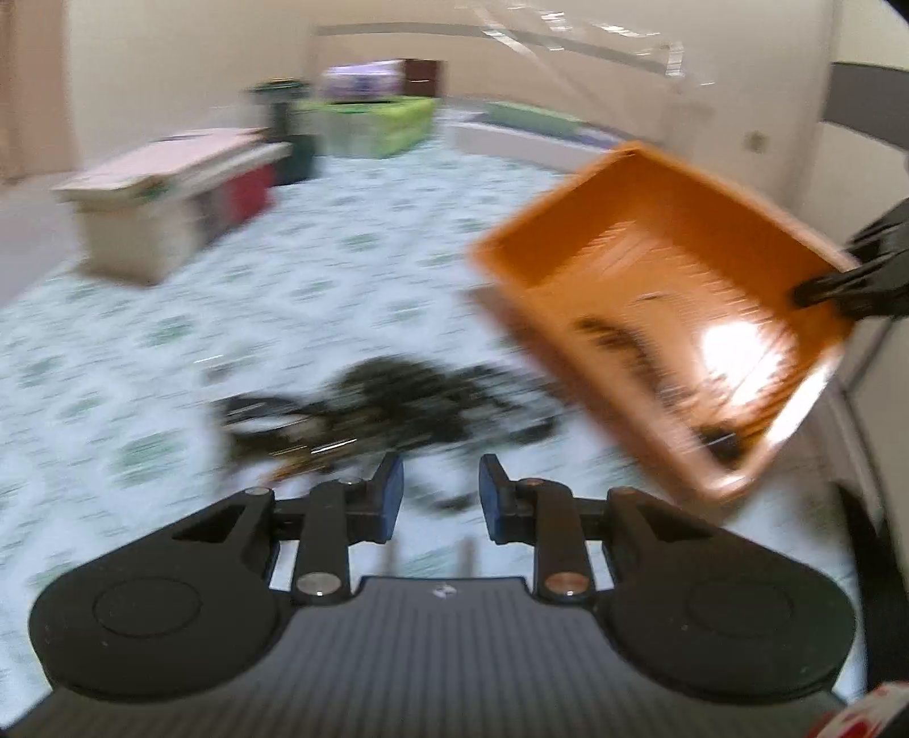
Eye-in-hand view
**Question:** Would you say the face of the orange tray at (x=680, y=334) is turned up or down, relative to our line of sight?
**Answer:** up

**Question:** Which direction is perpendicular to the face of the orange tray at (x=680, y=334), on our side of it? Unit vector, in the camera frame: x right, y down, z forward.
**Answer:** [-0.32, -0.52, -0.79]

